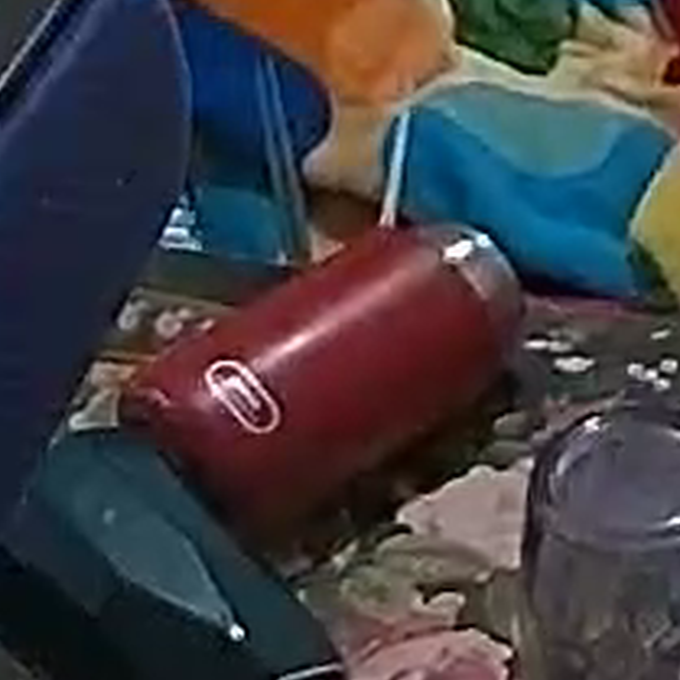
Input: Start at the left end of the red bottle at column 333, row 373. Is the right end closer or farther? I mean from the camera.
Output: Farther
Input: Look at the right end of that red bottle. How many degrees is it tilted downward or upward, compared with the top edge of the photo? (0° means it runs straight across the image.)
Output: Up by 30°
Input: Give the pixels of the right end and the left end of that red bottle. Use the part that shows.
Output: column 511, row 267 and column 156, row 475
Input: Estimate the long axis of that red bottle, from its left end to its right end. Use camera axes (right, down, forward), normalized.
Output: (0.76, -0.46, 0.46)
